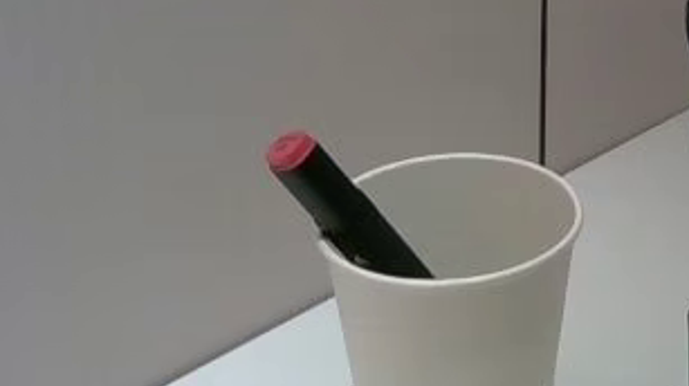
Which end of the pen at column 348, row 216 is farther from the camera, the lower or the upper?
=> lower
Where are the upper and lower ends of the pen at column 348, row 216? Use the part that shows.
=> column 274, row 141 and column 420, row 288
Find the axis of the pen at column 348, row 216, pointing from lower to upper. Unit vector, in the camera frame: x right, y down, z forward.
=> x=-0.59, y=-0.64, z=-0.50
